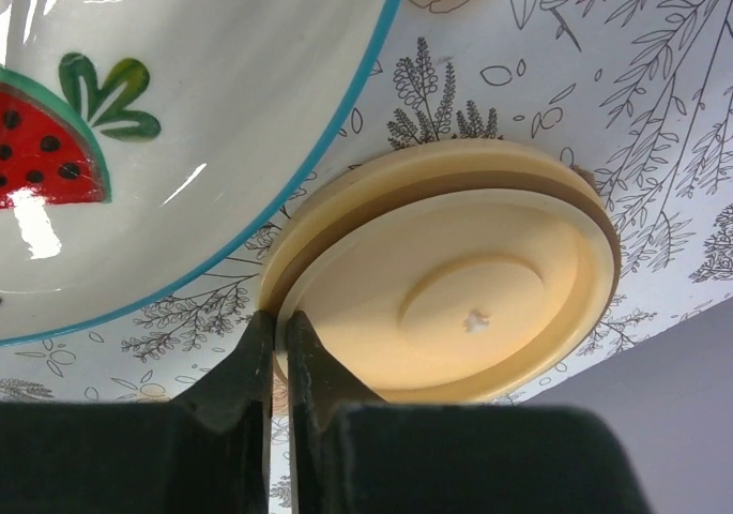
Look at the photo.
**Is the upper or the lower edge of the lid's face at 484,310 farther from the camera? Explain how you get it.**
Normal (right, down, forward): x=0.24, y=0.64, z=-0.73
Result: The lower edge

